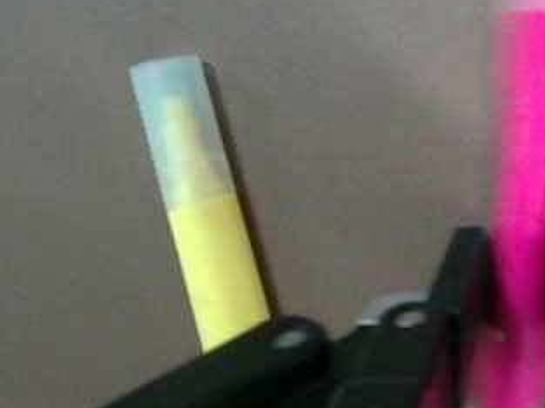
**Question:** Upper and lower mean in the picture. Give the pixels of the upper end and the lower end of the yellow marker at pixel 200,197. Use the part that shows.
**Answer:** 163,59 and 238,337

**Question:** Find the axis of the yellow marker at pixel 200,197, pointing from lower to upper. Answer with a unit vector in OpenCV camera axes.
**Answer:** [-0.29, -0.96, 0.03]

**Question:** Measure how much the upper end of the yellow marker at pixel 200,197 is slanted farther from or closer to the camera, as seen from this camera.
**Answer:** 4° farther.

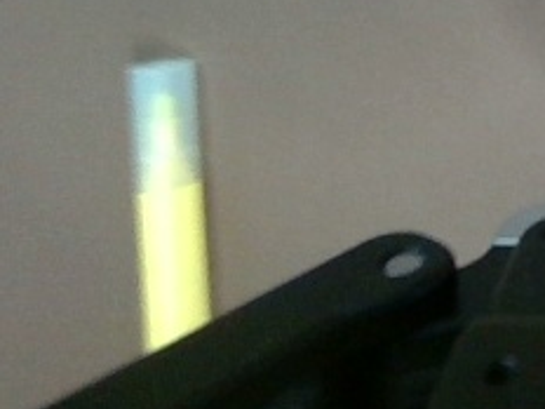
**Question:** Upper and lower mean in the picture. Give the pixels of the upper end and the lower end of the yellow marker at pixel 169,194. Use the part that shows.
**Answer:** 161,55 and 176,343

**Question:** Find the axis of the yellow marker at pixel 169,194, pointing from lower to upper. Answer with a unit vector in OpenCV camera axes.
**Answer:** [-0.13, -0.96, -0.25]

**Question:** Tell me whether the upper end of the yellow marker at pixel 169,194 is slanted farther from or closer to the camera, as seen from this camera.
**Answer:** Closer.

